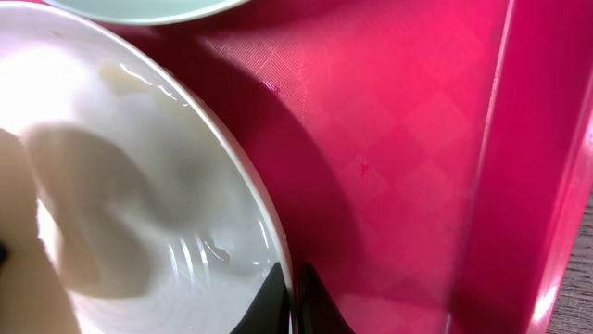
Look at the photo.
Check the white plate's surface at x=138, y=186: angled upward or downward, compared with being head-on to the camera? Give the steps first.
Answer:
Normal (right, down, forward): (-0.27, 0.23, -0.94)
Result: Down.
